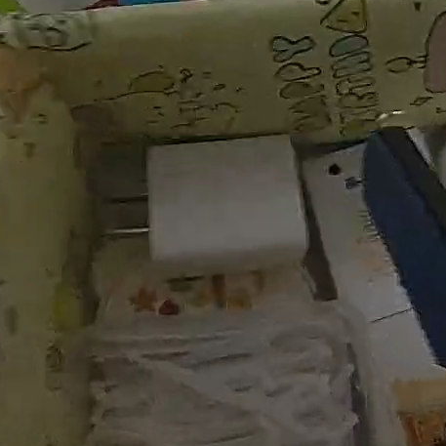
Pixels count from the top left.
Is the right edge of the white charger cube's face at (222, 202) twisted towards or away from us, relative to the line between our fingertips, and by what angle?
towards by 3 degrees
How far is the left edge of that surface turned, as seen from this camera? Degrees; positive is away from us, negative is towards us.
-2
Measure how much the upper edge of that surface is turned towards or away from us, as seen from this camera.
away by 14 degrees
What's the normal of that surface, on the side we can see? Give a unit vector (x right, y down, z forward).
[0.04, -0.22, -0.98]
